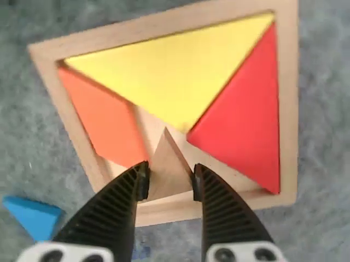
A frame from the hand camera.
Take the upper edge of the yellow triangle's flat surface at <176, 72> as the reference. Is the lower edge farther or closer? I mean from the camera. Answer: farther
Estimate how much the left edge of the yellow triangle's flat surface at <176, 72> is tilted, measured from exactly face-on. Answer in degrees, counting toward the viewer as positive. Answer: 1
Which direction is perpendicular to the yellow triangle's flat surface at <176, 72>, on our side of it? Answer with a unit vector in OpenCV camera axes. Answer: x=0.02, y=0.42, z=-0.91
